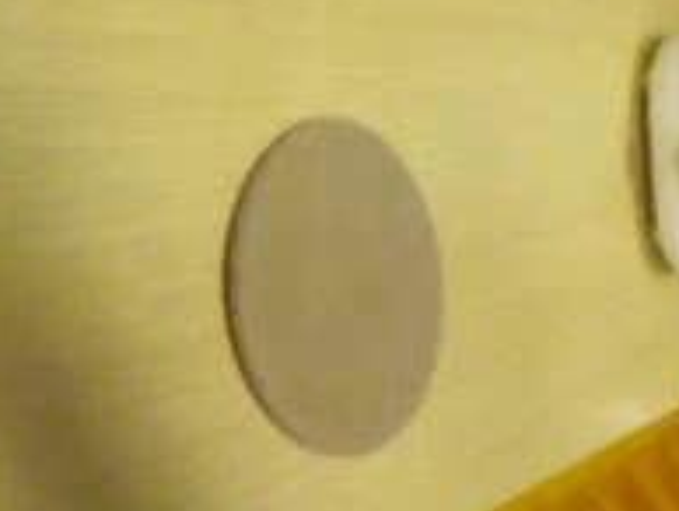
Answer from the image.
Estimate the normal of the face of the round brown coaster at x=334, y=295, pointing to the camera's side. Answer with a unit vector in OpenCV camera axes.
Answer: x=0.84, y=0.07, z=-0.54
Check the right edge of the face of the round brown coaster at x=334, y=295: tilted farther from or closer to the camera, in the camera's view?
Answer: farther from the camera
